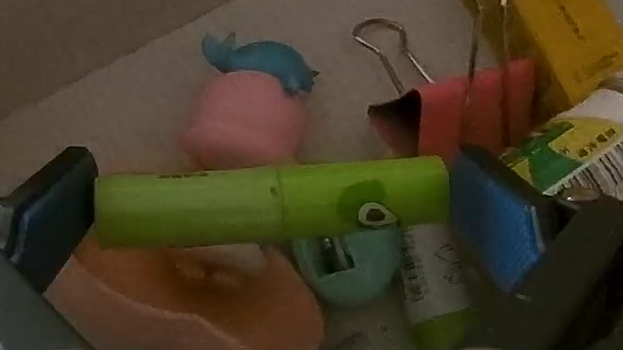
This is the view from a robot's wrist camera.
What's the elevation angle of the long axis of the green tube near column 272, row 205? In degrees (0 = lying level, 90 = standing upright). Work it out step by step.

Ends: right column 448, row 187; left column 95, row 214
Axis, left to right (right, down, forward): [0.99, -0.08, 0.13]
Up: [0.05, -0.29, -0.95]
Result: 3 deg

